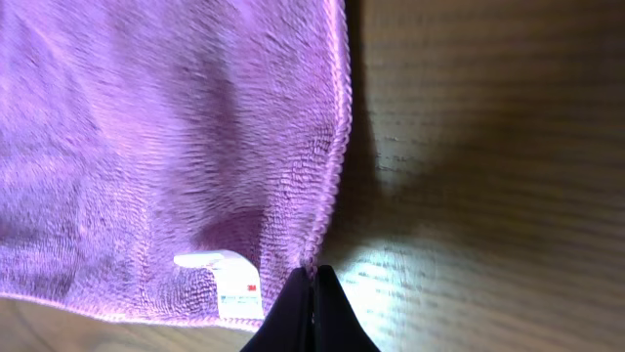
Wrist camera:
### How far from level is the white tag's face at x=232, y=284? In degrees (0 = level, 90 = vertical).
10°

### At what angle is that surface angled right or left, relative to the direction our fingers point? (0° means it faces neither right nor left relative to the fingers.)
25° left

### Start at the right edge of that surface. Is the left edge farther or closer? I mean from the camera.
Farther

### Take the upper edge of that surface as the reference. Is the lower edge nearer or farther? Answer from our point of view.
Farther

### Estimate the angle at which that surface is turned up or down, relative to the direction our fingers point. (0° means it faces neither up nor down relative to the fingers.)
17° up

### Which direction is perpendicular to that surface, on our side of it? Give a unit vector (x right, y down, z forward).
[-0.40, 0.12, -0.91]

